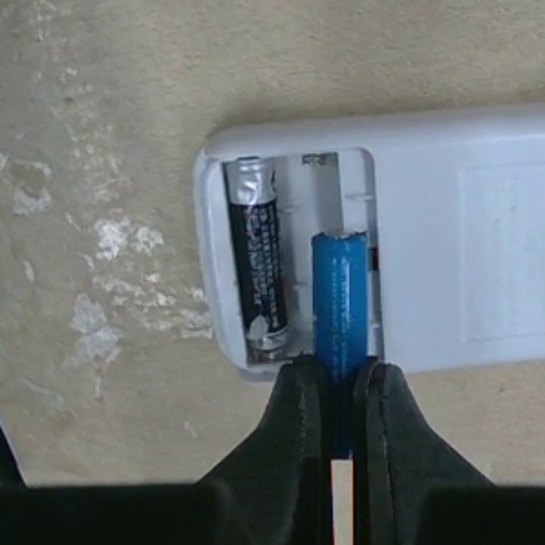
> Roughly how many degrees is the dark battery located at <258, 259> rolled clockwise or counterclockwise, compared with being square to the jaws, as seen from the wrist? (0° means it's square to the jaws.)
2 degrees counterclockwise
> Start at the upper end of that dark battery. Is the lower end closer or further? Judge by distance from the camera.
further
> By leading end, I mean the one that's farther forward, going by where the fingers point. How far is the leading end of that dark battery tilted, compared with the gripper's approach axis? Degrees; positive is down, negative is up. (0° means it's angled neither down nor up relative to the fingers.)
-66
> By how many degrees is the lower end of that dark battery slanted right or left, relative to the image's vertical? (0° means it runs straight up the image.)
5 degrees right
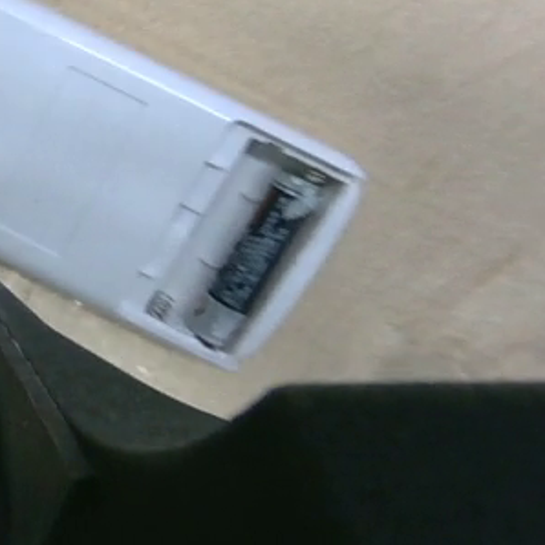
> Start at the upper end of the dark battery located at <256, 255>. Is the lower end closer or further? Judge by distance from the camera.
further
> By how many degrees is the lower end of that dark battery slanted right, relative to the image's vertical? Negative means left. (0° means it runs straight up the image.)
-32
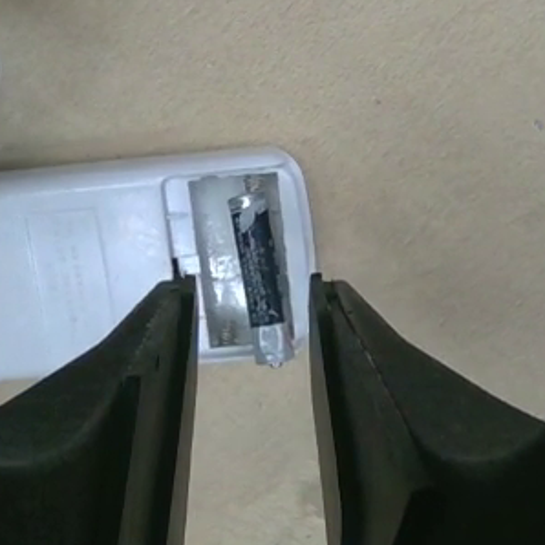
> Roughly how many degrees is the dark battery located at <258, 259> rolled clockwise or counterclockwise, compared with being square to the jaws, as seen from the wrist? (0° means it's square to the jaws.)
14 degrees counterclockwise
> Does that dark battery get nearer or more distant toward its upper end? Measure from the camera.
nearer
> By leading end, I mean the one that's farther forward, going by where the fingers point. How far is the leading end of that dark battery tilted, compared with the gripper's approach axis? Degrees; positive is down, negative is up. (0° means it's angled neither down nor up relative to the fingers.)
-45
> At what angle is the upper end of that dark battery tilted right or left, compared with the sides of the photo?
10 degrees left
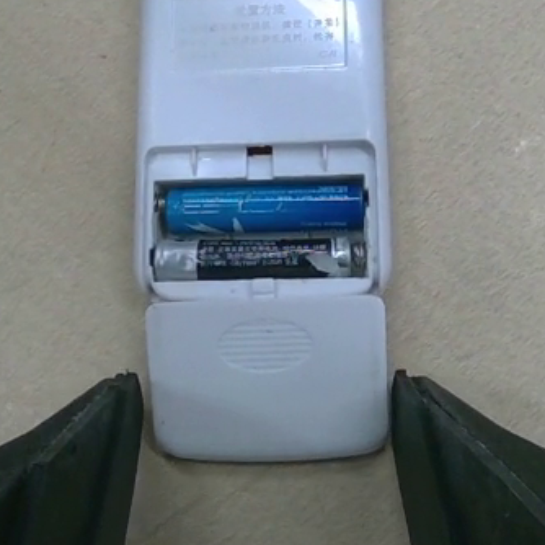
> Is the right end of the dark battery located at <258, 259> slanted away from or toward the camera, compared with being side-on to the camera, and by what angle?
7 degrees toward
